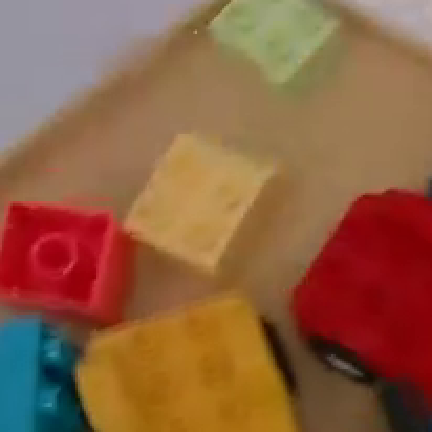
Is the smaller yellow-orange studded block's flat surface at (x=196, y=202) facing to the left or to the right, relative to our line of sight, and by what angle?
14 degrees to the left
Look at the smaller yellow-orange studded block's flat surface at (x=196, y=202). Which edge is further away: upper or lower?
The upper edge
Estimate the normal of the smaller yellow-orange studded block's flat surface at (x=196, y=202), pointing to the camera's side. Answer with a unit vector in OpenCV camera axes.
x=-0.18, y=-0.60, z=-0.78
